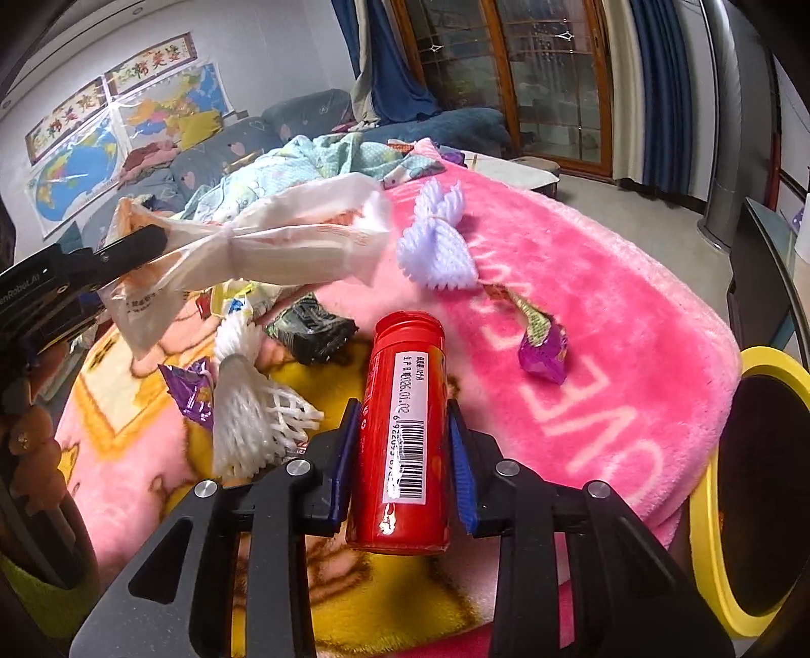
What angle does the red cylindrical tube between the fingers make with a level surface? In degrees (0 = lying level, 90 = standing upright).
1 deg
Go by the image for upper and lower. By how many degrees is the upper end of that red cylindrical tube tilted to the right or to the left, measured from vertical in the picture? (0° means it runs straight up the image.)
right by 3 deg
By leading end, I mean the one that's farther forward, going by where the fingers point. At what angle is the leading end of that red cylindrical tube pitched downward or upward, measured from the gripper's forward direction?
up by 32 deg
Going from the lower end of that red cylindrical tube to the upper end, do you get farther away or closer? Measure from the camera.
farther away
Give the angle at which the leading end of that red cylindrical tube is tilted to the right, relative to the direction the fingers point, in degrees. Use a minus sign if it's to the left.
4
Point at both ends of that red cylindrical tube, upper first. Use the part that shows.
(413,311) and (399,555)
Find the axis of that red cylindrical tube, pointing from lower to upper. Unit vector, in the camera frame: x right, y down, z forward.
[0.06, -0.71, 0.70]
